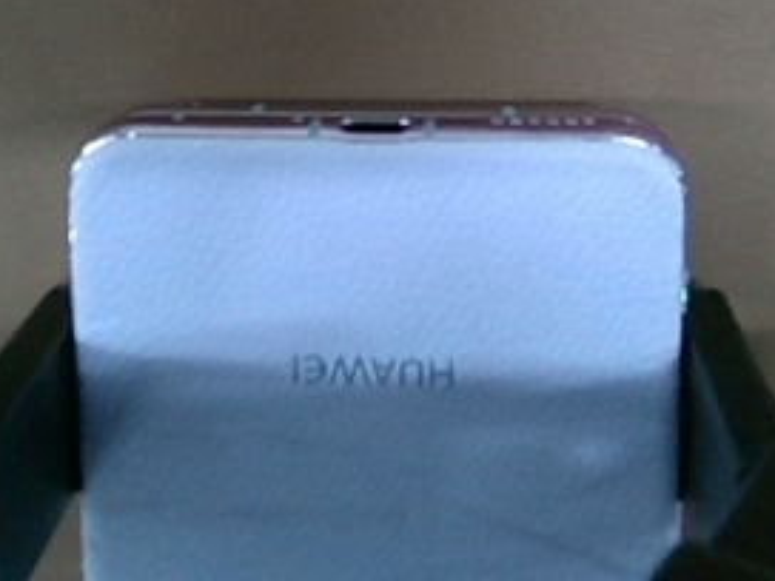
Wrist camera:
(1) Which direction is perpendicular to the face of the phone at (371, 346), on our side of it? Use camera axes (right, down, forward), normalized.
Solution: x=0.00, y=0.39, z=-0.92
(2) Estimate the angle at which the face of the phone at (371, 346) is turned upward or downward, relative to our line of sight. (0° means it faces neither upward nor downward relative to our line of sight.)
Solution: 25° downward
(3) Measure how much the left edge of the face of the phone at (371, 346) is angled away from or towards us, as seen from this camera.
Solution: 1° away from us
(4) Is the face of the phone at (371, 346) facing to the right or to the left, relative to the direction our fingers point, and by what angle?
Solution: 3° to the right
